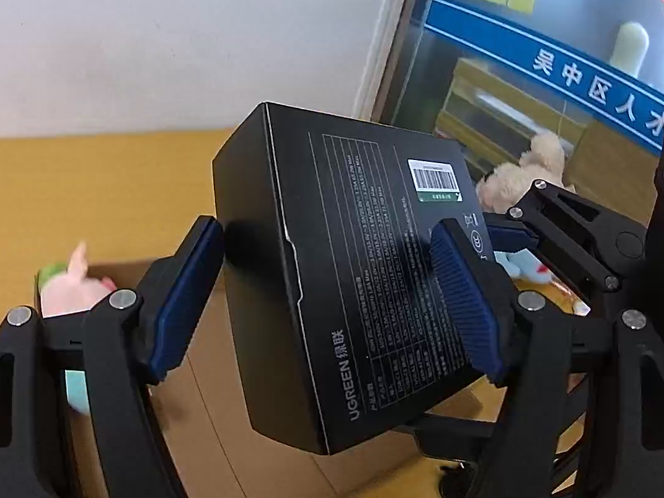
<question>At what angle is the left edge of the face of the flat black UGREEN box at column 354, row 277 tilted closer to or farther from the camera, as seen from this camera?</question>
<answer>Closer by 37 degrees</answer>
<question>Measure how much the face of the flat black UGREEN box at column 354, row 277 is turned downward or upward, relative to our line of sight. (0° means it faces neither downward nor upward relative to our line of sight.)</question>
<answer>Up by 9 degrees</answer>
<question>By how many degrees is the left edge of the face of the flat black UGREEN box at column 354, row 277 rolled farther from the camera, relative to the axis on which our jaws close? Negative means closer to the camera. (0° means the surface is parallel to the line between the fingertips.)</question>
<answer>-32</answer>
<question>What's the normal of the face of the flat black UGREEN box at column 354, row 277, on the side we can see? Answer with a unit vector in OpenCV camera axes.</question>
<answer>[0.56, -0.18, -0.81]</answer>
